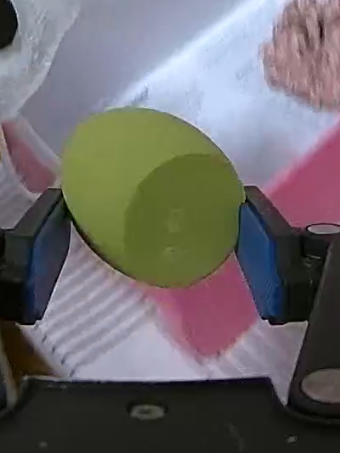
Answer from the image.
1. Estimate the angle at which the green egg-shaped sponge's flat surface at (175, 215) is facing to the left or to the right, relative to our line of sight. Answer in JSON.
{"direction": "right", "degrees": 22}
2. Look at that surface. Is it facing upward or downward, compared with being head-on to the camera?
down
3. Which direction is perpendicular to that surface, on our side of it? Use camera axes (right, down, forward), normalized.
(0.36, 0.29, -0.89)
